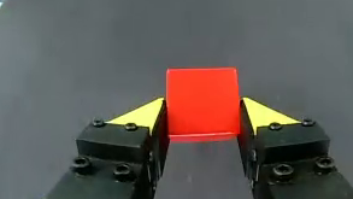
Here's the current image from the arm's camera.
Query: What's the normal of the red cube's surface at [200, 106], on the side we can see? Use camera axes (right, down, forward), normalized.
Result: x=-0.06, y=-0.25, z=-0.97
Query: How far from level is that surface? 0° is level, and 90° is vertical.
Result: 4 degrees
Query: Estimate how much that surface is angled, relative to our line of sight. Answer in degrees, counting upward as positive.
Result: 13
